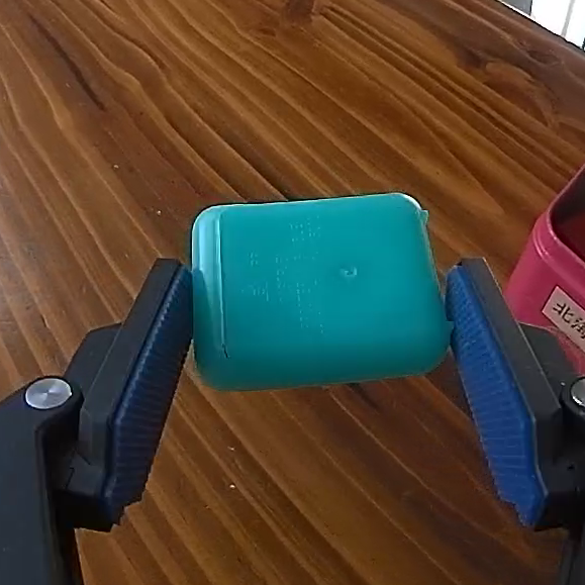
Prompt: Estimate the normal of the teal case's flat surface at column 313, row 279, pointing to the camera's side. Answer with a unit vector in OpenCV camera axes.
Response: x=-0.02, y=-0.33, z=-0.94

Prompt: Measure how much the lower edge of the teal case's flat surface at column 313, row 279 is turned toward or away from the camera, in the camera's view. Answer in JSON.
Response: {"direction": "toward", "degrees": 21}

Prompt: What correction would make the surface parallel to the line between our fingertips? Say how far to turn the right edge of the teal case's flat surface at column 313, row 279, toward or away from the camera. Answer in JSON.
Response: {"turn": "none", "degrees": 0}

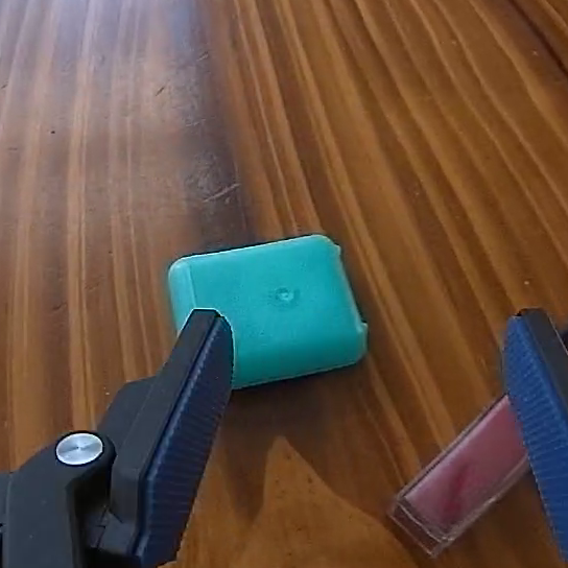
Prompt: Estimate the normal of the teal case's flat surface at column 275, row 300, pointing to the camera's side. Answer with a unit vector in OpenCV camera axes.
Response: x=0.03, y=-0.49, z=-0.87

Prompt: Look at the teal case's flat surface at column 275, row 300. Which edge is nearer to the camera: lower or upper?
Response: Lower

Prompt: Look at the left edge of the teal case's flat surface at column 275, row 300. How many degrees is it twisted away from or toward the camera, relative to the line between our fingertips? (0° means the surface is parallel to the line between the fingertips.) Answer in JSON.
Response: {"direction": "toward", "degrees": 7}

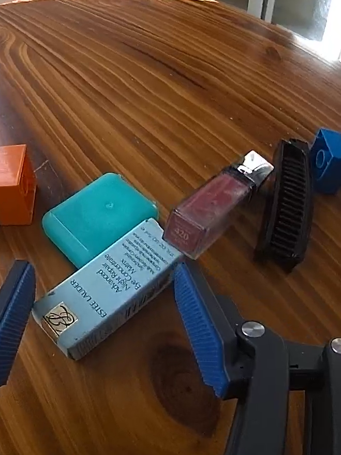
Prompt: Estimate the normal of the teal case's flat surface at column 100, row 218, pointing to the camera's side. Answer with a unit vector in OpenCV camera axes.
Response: x=0.13, y=-0.56, z=-0.82

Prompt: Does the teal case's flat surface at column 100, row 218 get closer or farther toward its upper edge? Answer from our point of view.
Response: Farther

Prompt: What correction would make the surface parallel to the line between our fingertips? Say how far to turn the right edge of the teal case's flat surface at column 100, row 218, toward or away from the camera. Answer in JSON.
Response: {"turn": "away", "degrees": 3}

